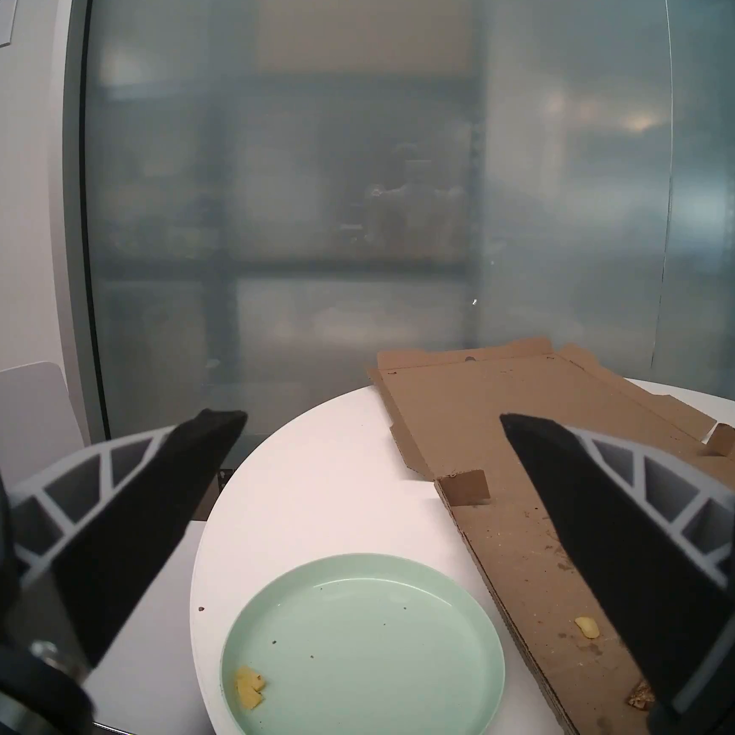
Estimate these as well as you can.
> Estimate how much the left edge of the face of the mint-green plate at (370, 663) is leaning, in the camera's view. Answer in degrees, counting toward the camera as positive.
0
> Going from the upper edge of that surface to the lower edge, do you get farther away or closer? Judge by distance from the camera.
Closer
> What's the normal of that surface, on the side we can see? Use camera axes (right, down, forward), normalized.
(0.00, -0.94, -0.35)
